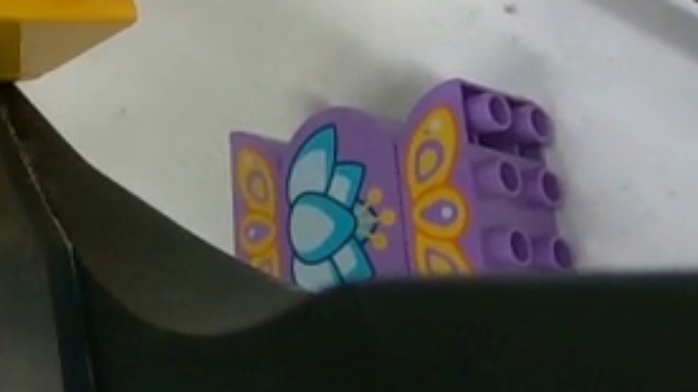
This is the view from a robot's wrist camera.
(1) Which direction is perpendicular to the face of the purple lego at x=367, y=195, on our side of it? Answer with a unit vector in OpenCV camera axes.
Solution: (-0.64, -0.13, -0.76)
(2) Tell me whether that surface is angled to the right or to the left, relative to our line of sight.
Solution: To the left
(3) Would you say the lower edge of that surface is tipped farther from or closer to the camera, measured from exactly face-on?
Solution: Closer to the camera
